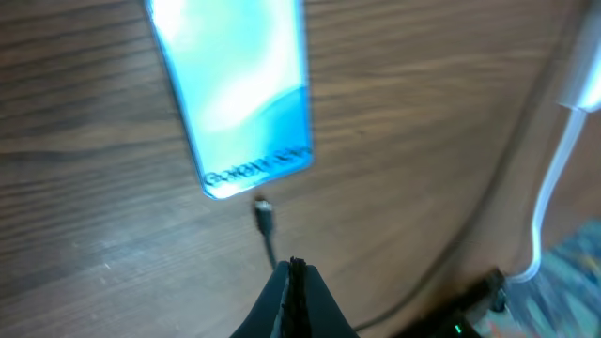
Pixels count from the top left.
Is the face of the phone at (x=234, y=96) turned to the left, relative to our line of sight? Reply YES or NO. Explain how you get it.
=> Normal (right, down, forward): (0.46, 0.43, -0.78)
Result: NO
